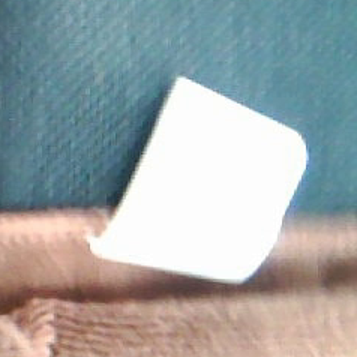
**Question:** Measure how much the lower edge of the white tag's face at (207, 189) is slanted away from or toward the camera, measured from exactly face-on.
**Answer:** 4° away

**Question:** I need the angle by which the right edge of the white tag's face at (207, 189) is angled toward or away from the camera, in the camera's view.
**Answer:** 35° away

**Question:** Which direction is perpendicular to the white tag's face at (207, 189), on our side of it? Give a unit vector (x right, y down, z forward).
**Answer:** [0.54, 0.04, -0.84]

